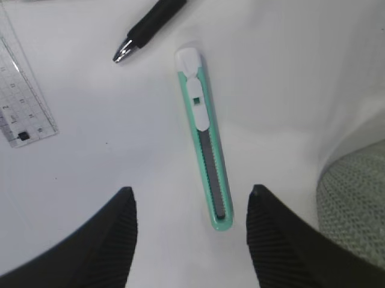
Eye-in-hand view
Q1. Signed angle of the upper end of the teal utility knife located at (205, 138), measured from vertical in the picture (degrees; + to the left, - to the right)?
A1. 12

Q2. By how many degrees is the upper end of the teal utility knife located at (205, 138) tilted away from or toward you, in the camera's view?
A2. 22 deg toward me

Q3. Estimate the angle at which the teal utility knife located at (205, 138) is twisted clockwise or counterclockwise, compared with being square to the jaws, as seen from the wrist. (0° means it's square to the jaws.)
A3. 12 deg counterclockwise

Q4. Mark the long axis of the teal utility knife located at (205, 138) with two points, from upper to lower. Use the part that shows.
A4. (186, 47) and (225, 230)

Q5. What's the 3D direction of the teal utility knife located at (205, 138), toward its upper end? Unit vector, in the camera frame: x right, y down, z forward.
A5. x=-0.21, y=-0.91, z=-0.36

